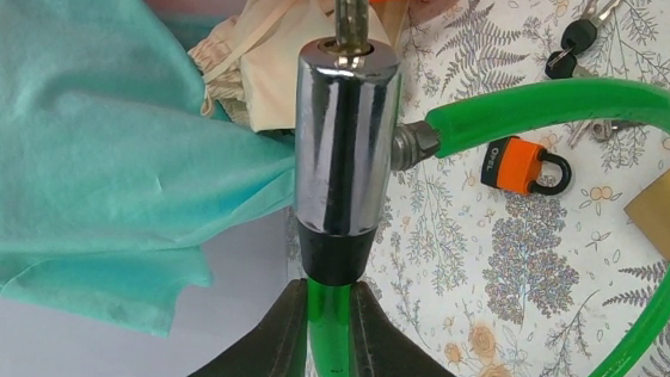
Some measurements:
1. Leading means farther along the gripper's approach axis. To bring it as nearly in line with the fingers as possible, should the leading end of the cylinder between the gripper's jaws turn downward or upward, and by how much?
turn it down by 75 deg
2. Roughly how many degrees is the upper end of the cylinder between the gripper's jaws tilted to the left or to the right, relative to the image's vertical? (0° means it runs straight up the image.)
right by 5 deg
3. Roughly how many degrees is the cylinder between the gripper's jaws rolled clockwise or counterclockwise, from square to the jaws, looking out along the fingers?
CW by 4 deg
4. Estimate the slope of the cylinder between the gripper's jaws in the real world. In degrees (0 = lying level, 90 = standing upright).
17 deg
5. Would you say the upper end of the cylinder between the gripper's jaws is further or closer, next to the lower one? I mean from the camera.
closer
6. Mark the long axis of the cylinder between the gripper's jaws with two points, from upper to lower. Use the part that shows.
column 352, row 39 and column 332, row 283
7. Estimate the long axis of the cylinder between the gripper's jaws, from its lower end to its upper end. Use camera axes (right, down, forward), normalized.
(0.07, -0.85, -0.52)
